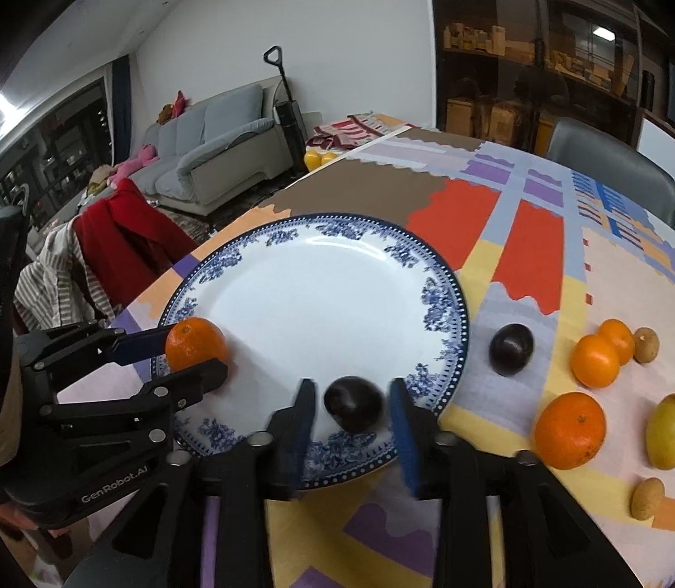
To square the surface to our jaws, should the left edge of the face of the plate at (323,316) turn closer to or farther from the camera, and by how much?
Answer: Turn it 6° closer to the camera.
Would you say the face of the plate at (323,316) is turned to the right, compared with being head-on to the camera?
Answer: No.
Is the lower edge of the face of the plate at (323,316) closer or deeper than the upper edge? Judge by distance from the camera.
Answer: Closer.
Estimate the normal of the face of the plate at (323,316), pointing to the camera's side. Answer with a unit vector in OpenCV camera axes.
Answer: (-0.15, -0.68, -0.72)
